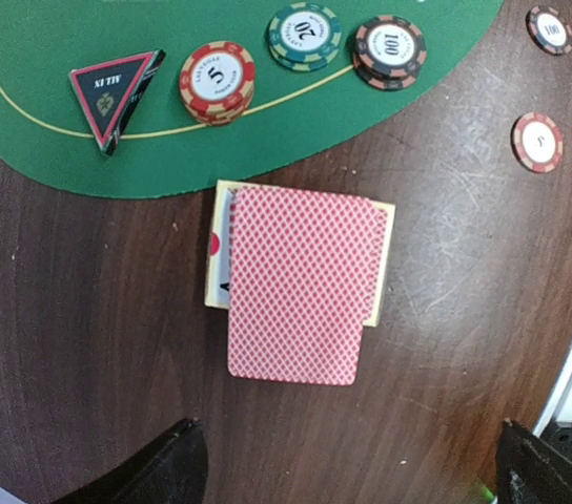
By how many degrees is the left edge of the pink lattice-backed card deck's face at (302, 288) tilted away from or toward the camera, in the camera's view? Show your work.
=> Normal (right, down, forward): x=-0.06, y=0.13, z=-0.99
Result: 1 deg away
